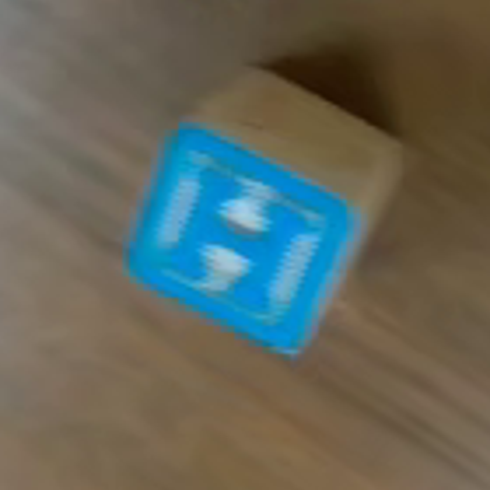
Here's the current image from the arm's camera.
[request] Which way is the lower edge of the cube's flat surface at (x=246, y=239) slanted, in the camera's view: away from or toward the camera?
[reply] away
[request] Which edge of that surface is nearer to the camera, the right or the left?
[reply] right
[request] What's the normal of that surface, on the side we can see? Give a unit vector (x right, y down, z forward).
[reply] (-0.31, 0.40, -0.86)
